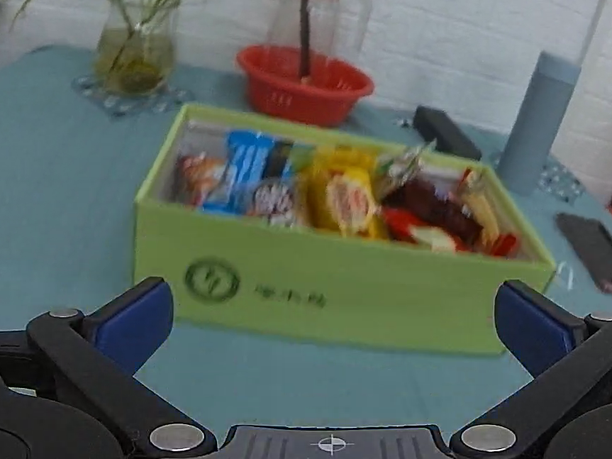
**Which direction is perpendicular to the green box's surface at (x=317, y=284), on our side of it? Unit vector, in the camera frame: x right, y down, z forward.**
[0.03, 0.57, -0.82]

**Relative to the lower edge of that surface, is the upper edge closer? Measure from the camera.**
yes

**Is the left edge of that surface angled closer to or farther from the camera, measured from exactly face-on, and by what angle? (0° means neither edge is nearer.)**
3° closer

